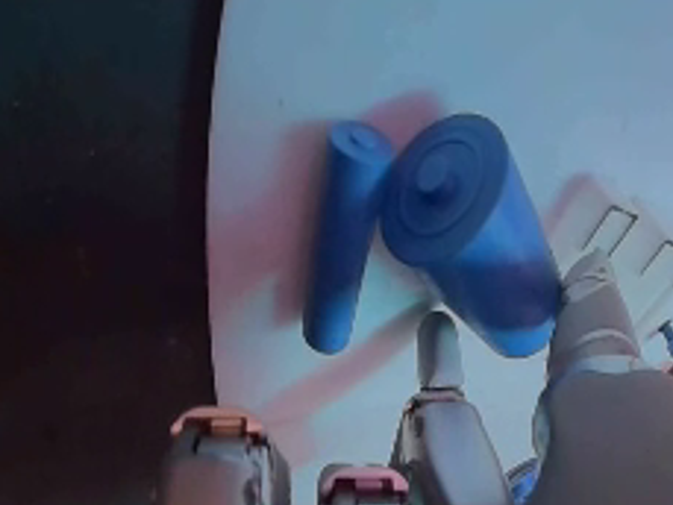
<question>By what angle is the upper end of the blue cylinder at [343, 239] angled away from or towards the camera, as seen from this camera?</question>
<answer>37 degrees towards the camera</answer>
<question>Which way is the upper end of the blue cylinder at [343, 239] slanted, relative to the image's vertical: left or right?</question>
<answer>right</answer>
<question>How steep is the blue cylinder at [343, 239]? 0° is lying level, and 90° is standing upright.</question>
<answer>0 degrees</answer>
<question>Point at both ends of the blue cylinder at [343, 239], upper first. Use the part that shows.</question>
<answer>[370, 127] and [322, 351]</answer>
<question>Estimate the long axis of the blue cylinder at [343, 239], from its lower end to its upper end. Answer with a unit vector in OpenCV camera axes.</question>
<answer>[0.19, -0.78, -0.60]</answer>
